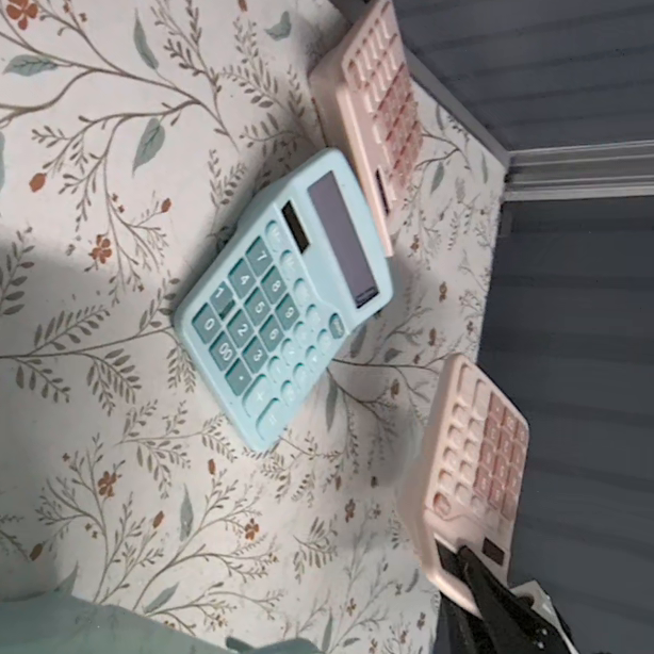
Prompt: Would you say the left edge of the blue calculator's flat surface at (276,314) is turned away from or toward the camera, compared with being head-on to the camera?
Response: Toward

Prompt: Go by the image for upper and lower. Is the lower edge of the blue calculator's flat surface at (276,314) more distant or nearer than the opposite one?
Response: More distant

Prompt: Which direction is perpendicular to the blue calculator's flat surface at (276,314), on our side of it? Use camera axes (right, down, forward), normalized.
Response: [0.77, 0.18, -0.61]

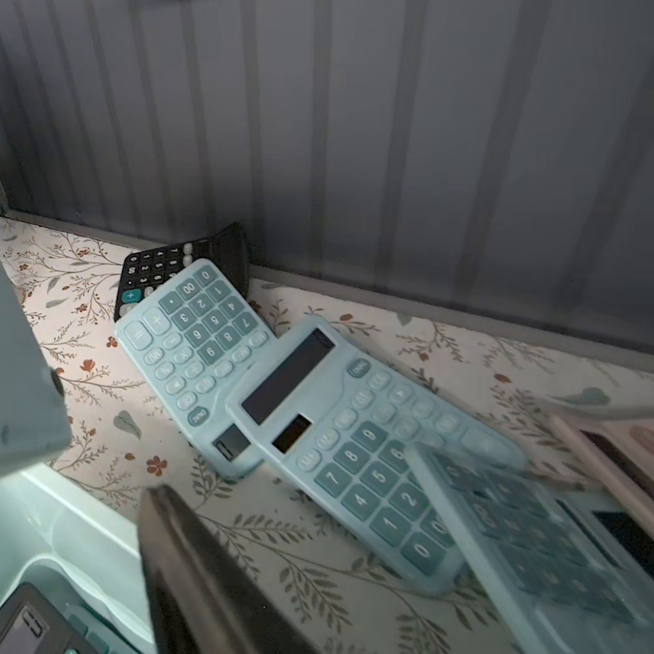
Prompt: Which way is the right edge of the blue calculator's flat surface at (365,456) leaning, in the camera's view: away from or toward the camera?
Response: Away

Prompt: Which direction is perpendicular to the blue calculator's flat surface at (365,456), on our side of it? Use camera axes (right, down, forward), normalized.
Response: [0.23, -0.61, -0.76]

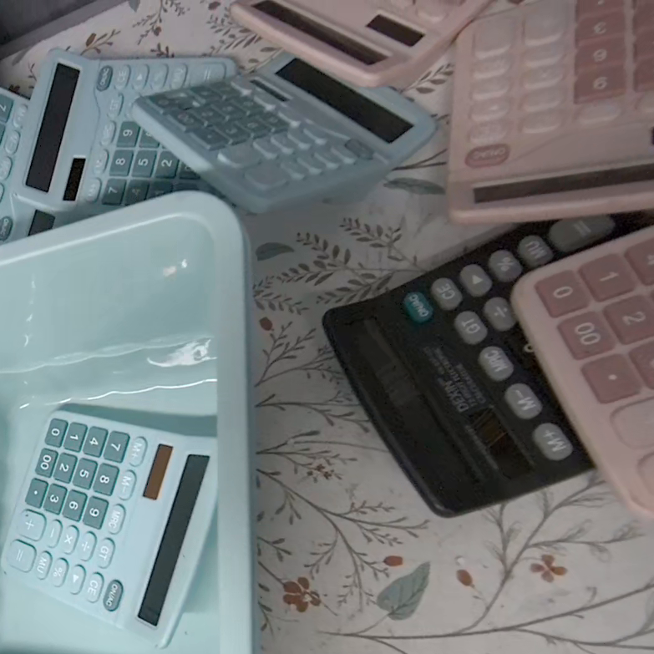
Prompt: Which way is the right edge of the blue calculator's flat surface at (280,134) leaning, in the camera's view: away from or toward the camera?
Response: Away

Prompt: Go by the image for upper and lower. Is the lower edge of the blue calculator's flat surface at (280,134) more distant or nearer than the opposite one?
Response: Nearer

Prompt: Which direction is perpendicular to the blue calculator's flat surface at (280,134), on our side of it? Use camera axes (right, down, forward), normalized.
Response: [0.42, -0.73, -0.55]

